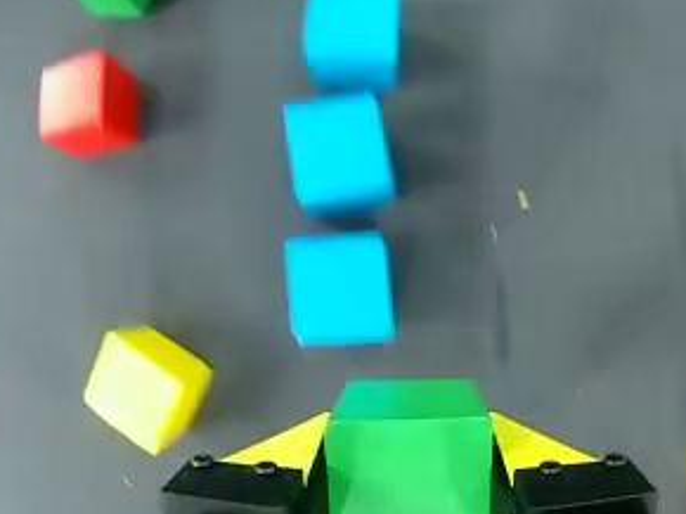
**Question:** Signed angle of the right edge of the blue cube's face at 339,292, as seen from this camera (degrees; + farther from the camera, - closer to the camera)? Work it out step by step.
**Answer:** Normal (right, down, forward): (-0.10, -0.06, -0.99)
Result: -6

